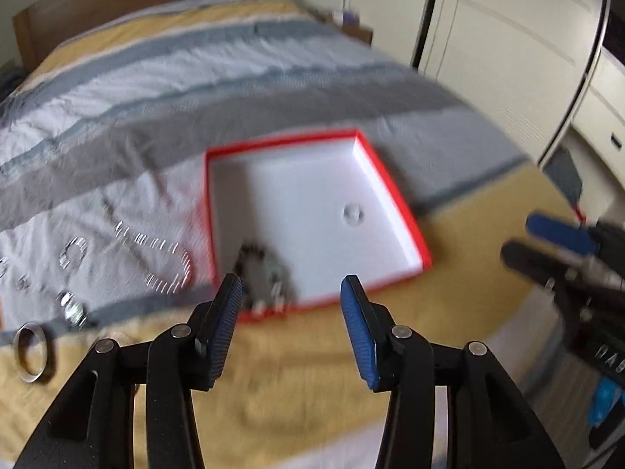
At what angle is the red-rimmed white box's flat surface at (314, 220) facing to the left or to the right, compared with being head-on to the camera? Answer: 9° to the right
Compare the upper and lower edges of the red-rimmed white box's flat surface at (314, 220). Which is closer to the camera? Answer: The lower edge
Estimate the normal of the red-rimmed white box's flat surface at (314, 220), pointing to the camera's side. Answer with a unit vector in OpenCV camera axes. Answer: x=0.13, y=-0.52, z=-0.85
